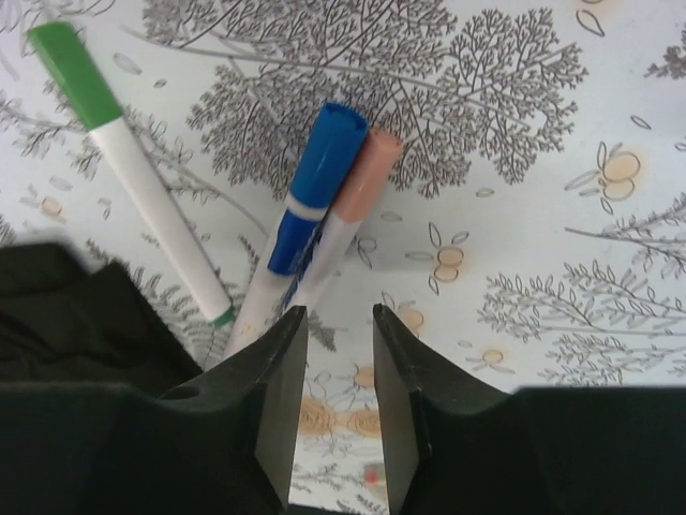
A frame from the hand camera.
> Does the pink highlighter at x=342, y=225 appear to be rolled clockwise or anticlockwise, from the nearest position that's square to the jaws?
Clockwise.
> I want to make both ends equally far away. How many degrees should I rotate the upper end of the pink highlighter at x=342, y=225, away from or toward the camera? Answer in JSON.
{"turn": "away", "degrees": 38}
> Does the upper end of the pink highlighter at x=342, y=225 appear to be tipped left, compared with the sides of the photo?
No.
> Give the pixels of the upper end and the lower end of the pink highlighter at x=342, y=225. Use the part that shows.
x=389, y=133 and x=297, y=314
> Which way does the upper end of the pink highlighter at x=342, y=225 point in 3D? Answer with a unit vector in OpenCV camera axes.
[0.37, -0.68, -0.63]
